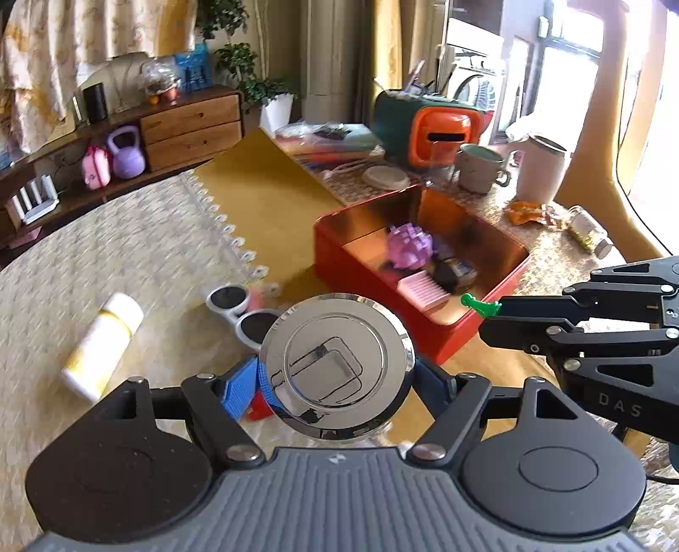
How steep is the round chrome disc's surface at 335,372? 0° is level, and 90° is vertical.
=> 22 degrees
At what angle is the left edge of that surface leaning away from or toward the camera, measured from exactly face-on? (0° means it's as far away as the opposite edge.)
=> 7 degrees away
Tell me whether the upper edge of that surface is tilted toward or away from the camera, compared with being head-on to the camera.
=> Away
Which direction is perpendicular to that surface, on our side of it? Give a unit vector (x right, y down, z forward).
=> [-0.11, -0.45, -0.89]
